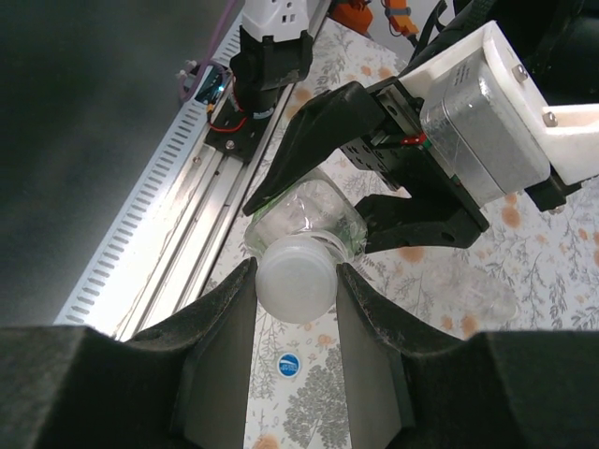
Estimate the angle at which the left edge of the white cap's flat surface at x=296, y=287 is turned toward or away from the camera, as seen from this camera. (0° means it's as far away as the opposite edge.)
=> away from the camera by 1°
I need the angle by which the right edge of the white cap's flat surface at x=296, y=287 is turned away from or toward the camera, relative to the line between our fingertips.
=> 0°
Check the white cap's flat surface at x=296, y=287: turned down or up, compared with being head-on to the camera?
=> down
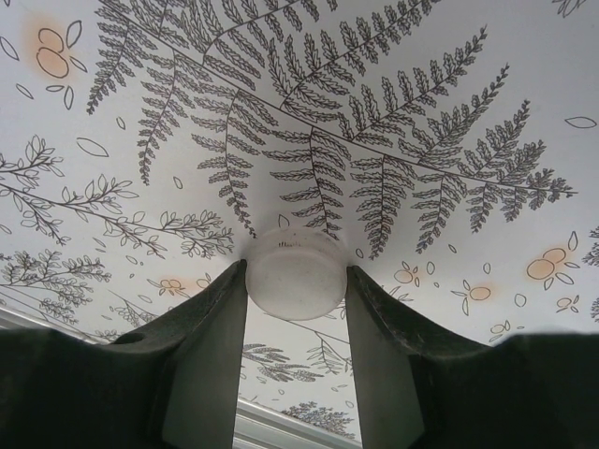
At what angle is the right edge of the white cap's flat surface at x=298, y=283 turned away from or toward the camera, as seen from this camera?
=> toward the camera by 1°
